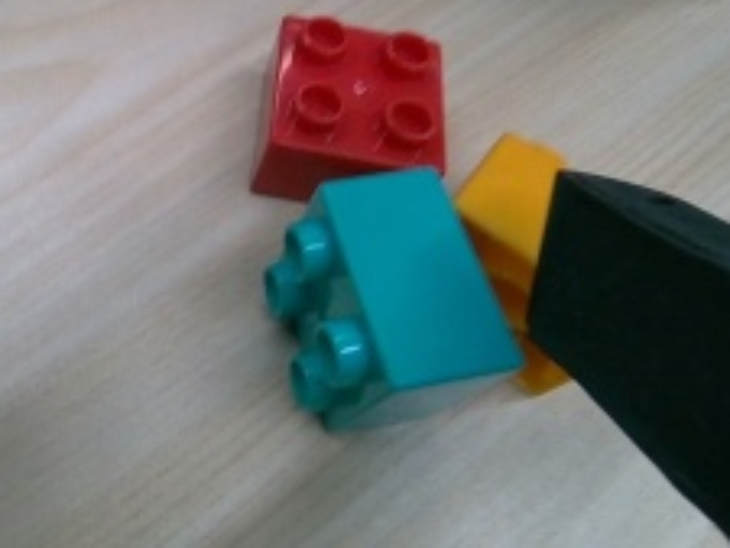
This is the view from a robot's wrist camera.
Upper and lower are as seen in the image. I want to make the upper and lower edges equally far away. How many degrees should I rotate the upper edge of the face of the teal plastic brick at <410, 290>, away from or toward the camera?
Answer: turn it toward the camera by 23 degrees
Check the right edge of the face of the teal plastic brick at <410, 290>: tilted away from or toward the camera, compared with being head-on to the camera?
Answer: away
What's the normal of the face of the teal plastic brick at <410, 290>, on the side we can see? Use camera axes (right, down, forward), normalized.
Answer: [0.25, -0.39, -0.89]
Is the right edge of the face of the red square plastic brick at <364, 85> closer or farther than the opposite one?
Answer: farther
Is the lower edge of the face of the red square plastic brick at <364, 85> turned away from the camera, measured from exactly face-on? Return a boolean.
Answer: false
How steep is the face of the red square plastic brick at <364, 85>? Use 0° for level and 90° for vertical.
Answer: 2 degrees
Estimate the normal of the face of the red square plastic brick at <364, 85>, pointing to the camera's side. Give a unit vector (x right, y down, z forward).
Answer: [0.29, -0.36, -0.89]
